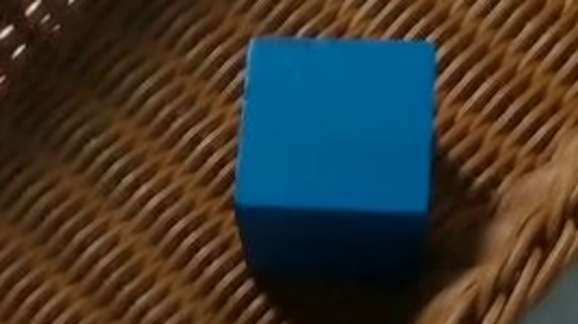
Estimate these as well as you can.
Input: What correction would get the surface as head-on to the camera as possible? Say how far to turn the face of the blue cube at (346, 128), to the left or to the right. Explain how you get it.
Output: Normal (right, down, forward): (-0.05, -0.40, -0.92)
Result: 0 degrees
